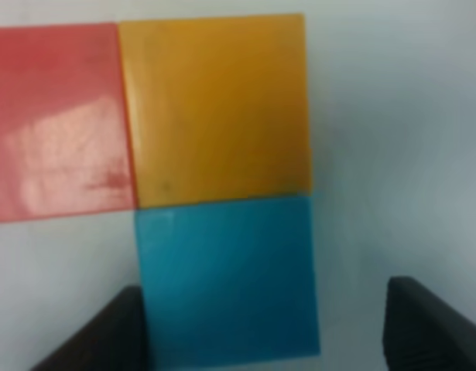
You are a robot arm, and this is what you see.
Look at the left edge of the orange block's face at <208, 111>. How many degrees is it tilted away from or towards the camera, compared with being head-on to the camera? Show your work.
Normal (right, down, forward): [0.10, 0.09, -0.99]
Result: towards the camera by 2°

